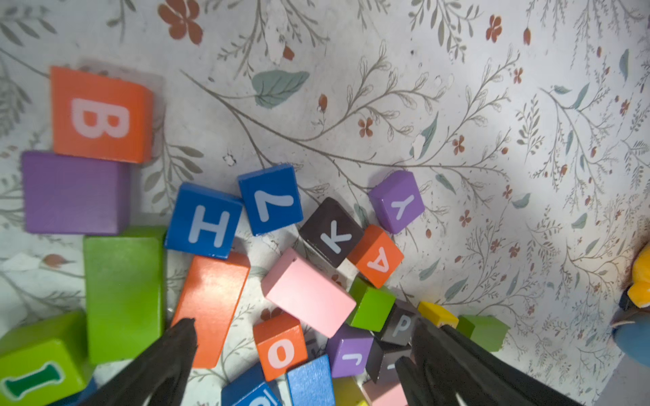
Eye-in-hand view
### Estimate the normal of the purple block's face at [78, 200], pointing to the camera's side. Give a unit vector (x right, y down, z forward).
[0.38, 0.22, -0.90]

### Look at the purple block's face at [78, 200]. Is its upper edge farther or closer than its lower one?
closer

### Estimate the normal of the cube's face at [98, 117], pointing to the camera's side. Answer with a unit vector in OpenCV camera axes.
[0.40, 0.21, -0.89]

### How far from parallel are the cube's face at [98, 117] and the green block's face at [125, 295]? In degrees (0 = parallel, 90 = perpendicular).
1°

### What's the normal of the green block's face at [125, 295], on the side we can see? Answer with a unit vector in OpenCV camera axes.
[0.40, 0.23, -0.89]

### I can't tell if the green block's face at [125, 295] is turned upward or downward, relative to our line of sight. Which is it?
downward

